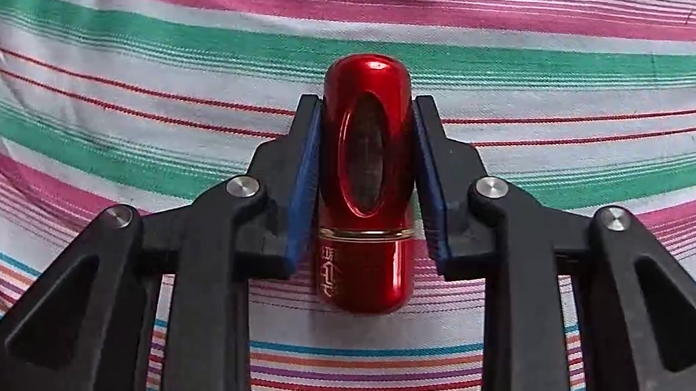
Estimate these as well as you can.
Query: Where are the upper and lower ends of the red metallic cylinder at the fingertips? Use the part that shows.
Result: <366, 53> and <367, 313>
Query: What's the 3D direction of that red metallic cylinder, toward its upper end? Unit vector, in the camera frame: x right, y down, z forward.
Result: (0.00, -0.99, -0.17)
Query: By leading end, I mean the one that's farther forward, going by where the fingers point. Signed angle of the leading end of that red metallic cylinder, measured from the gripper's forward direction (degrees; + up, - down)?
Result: 58
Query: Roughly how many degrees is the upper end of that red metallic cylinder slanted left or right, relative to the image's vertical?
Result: 0 degrees
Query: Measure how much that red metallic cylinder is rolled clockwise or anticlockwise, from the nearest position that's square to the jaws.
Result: 1 degree anticlockwise
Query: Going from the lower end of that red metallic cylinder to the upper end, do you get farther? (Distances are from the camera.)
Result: No
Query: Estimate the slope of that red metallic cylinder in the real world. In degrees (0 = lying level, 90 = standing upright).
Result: 5 degrees
